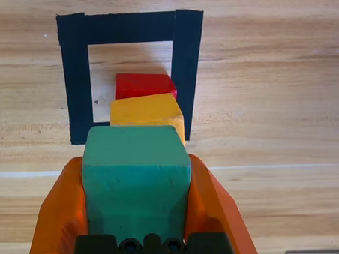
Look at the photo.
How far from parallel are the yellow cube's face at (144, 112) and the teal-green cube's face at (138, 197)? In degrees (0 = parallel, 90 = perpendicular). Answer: 76°
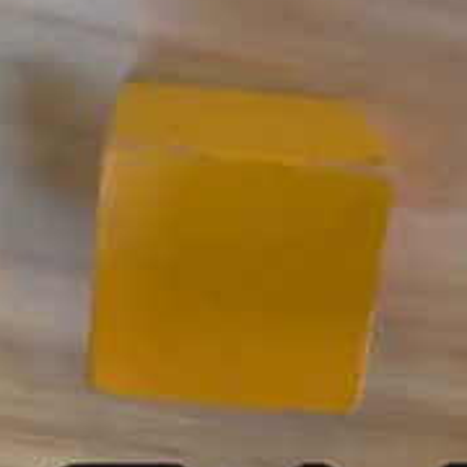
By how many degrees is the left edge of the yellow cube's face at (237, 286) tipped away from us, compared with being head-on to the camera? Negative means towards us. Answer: -6
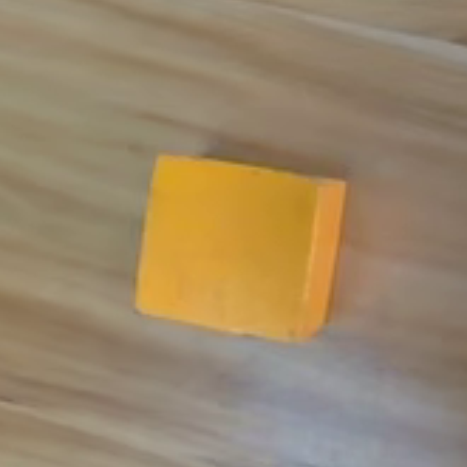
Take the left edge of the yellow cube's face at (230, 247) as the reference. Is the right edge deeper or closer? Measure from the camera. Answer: closer
